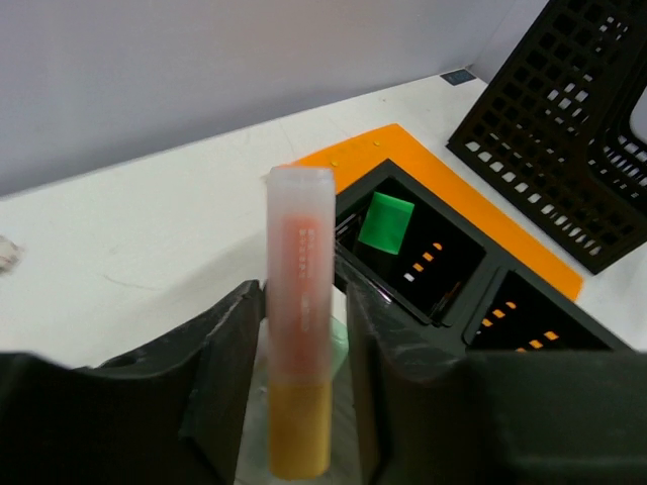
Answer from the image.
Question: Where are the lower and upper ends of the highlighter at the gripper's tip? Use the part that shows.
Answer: <301, 478> and <299, 165>

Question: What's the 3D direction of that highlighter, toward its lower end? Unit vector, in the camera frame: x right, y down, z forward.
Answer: x=0.00, y=0.99, z=0.11

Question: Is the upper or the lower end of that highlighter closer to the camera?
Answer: Upper.

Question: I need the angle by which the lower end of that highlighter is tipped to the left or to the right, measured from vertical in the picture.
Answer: 0°.

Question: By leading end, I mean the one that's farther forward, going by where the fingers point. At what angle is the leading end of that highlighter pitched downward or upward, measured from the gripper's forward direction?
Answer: 46° up.

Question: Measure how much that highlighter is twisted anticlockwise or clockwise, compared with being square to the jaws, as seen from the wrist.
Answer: 0°.

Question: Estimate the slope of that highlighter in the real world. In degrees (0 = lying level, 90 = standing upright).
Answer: 43°.

